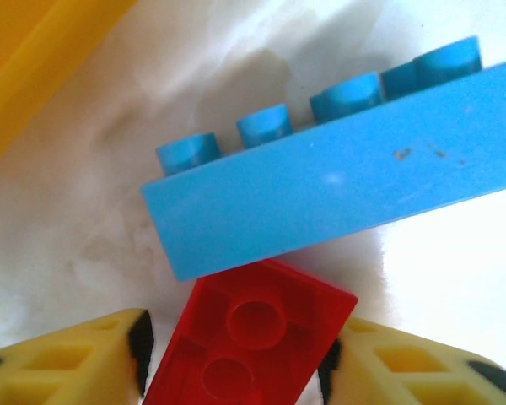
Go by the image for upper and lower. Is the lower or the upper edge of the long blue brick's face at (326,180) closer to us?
Upper

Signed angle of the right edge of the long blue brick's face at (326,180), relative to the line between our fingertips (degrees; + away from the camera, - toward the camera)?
-5

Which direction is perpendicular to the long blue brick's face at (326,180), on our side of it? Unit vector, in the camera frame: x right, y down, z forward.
x=-0.02, y=0.24, z=-0.97

